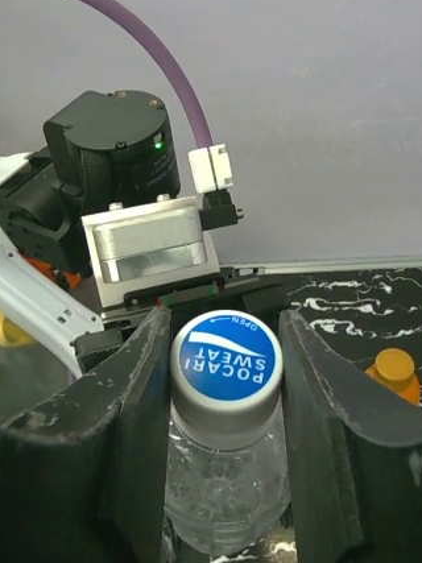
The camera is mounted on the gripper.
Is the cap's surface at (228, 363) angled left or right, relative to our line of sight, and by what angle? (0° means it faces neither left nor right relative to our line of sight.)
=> 2° right
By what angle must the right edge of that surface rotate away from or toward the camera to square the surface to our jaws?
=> Turn it 3° toward the camera
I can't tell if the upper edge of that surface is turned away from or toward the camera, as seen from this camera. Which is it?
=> Away from the camera
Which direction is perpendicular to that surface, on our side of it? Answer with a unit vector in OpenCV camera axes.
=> (0.01, -0.54, -0.84)
